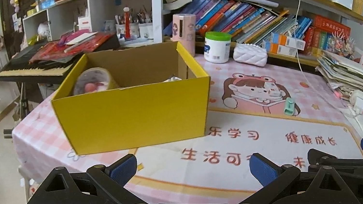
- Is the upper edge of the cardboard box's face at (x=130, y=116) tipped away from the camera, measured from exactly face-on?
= No.
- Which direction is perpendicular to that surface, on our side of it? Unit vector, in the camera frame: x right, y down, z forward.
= x=0.23, y=0.55, z=-0.80
